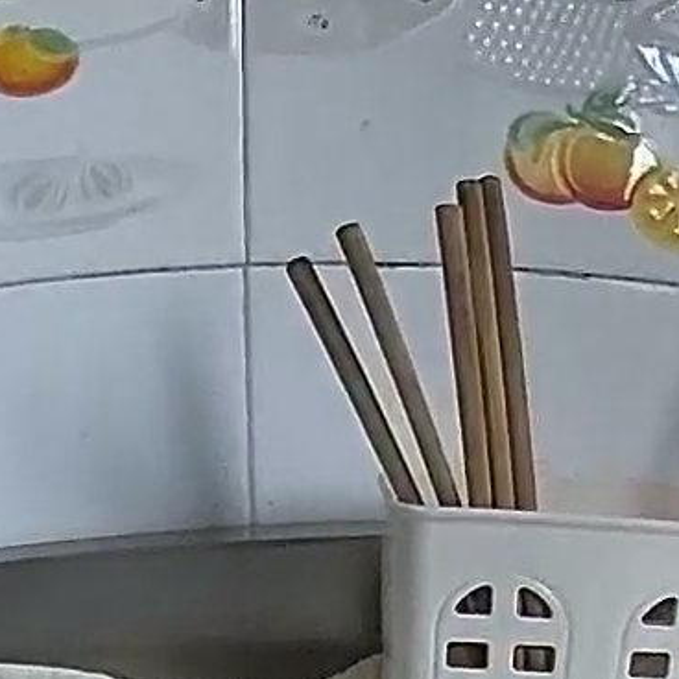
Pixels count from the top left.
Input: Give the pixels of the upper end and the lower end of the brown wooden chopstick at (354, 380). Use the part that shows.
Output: (294, 257) and (412, 505)
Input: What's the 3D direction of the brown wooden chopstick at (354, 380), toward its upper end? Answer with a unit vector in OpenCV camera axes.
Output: (-0.37, -0.84, -0.40)
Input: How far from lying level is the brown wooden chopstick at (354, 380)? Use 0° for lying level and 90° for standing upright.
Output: 59 deg.
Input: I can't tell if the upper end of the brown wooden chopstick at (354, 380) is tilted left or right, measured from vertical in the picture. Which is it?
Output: Left.
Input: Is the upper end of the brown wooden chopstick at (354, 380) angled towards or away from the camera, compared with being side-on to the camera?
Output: Towards.
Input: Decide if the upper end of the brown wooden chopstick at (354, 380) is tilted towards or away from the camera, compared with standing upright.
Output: Towards.
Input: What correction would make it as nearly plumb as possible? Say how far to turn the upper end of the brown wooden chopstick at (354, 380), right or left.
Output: Turn it right by 23 deg.
